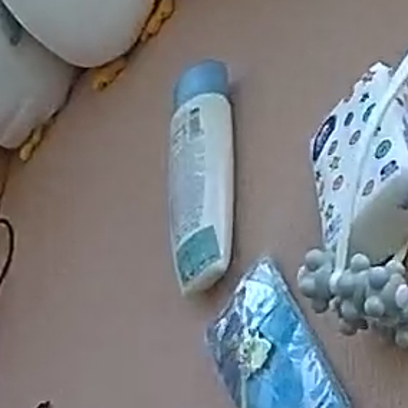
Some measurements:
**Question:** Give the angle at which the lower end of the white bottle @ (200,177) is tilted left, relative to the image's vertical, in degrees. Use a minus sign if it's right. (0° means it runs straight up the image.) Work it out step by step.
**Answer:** Ends: lower (203,293); upper (203,60)
Result: 0

